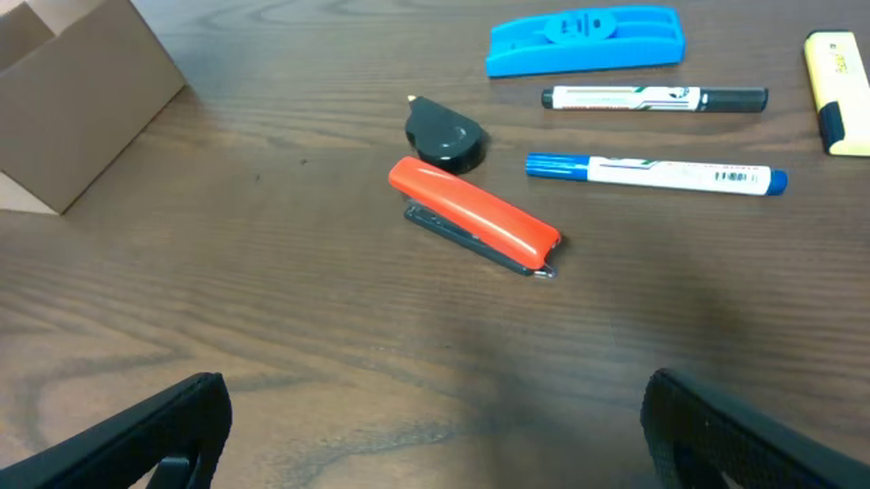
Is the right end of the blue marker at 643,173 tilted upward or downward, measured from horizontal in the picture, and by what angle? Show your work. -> Ends: right 787,184; left 526,164
Result: 4° downward
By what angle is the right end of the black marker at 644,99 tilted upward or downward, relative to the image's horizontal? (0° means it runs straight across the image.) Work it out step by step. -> Ends: right 767,100; left 541,98
Result: 1° downward
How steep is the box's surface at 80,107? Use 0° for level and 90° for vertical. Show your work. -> Normal (right, down, forward): (0.96, 0.15, -0.24)
Up: (-0.19, -0.60, -0.78)
Result: 85°
